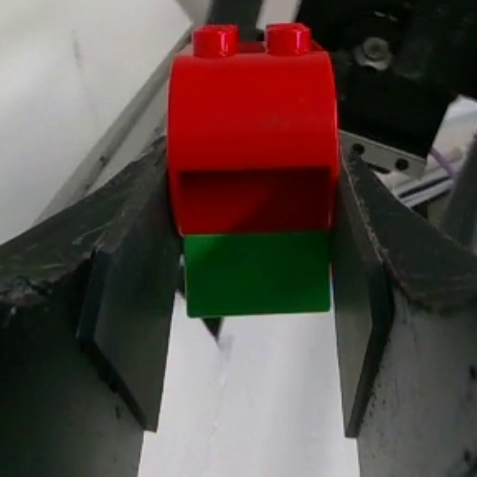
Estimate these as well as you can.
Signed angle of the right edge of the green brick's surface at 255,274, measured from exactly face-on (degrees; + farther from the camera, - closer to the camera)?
-3
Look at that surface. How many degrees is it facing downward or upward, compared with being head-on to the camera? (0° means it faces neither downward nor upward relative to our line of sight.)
31 degrees down
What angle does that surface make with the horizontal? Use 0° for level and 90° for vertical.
76 degrees
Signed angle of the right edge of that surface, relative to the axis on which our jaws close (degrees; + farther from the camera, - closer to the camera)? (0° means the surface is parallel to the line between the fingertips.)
0
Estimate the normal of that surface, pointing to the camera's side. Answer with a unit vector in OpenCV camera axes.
(-0.07, 0.46, -0.88)
